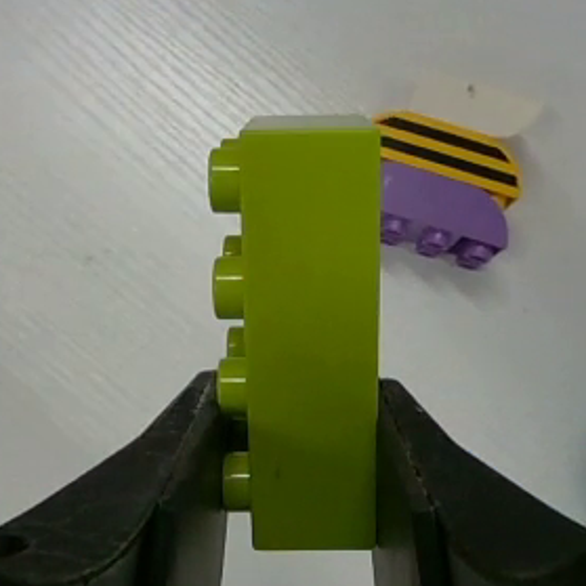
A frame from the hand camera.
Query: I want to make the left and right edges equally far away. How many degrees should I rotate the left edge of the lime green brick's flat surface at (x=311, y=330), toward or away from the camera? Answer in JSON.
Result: {"turn": "toward", "degrees": 1}
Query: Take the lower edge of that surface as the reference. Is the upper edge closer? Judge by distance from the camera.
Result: Yes.
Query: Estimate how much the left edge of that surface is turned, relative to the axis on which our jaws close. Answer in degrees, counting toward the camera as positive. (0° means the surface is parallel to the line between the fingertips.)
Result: -1
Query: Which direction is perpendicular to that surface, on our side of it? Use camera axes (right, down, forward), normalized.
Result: (-0.05, 0.25, -0.97)
